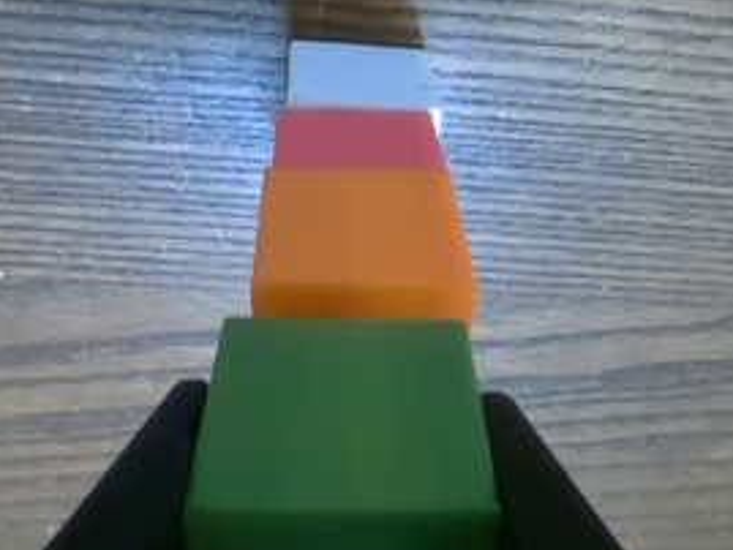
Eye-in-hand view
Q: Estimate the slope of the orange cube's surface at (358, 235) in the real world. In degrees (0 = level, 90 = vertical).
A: 86°.
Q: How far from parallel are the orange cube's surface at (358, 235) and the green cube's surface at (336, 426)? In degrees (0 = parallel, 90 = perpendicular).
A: 1°.
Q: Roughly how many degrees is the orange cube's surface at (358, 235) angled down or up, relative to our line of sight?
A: 53° up.
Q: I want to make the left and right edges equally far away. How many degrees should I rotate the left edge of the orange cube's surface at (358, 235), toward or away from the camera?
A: Turn it 2° away from the camera.
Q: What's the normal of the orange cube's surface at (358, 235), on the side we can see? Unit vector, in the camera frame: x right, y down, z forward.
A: (0.03, -0.77, -0.64)
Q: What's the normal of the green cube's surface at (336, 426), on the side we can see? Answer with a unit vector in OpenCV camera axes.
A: (0.04, -0.78, -0.62)
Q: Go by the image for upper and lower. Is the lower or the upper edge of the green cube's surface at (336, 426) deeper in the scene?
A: Upper.
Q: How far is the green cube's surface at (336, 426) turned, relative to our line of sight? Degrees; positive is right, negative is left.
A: 2
